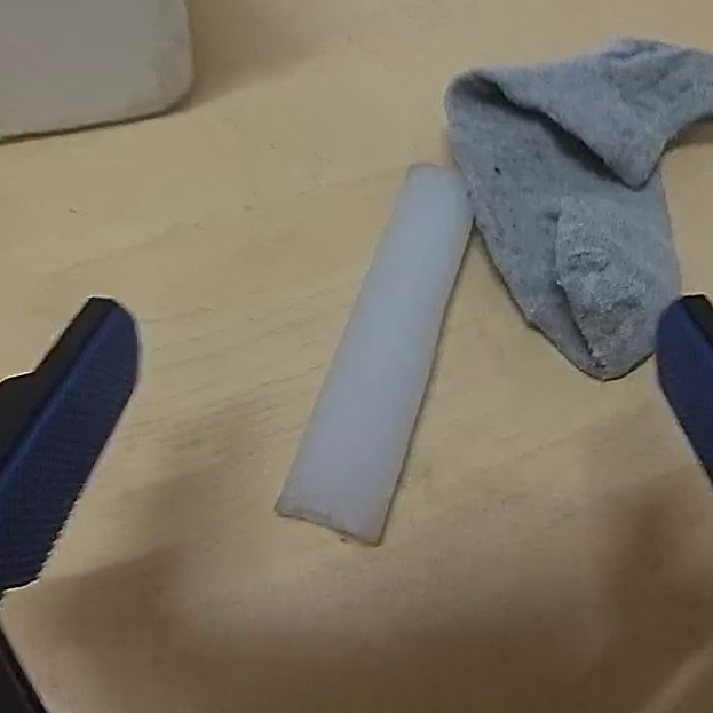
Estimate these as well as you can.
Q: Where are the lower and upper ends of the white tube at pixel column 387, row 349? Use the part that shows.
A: column 326, row 533 and column 445, row 163
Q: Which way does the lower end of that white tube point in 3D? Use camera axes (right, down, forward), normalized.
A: [-0.29, 0.85, -0.44]
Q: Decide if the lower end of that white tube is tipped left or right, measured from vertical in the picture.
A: Left
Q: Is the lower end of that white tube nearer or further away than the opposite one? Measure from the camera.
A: Nearer
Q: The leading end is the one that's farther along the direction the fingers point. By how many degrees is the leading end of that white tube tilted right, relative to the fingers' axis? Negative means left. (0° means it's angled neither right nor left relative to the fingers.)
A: 17
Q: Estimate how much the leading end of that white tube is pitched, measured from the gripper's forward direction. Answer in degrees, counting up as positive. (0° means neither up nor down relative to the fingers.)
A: 26
